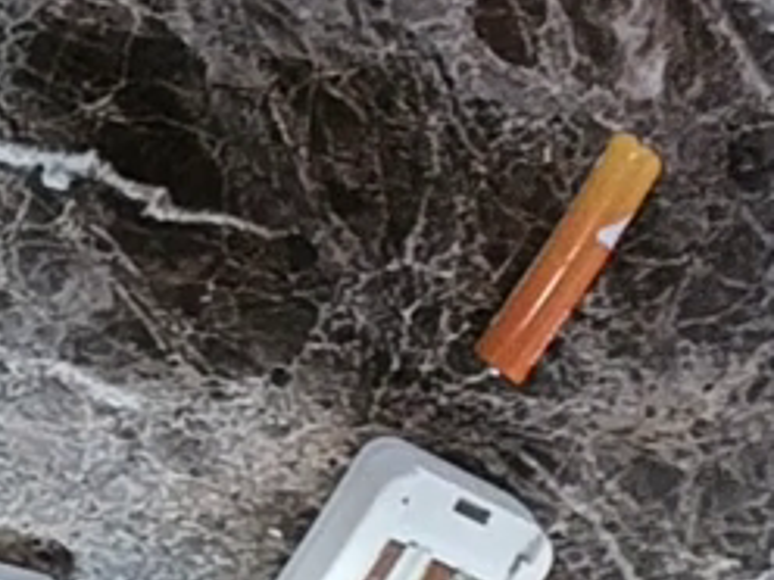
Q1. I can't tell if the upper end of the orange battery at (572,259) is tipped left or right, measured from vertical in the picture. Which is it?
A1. right

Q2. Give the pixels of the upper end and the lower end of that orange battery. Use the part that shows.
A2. (641,141) and (498,371)

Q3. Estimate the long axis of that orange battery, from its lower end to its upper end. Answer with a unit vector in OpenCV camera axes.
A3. (0.58, -0.81, -0.02)

